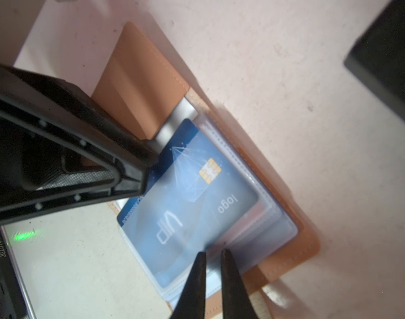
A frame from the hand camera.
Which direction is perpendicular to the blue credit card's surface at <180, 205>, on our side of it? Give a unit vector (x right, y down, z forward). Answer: x=-0.42, y=0.10, z=-0.90
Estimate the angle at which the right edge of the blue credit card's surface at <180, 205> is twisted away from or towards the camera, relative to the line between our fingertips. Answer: towards by 22°
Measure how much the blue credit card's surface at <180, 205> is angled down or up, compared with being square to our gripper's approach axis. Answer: up by 21°
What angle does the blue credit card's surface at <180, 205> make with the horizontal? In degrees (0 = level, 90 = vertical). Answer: 3°
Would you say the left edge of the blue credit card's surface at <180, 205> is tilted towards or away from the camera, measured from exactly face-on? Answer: away
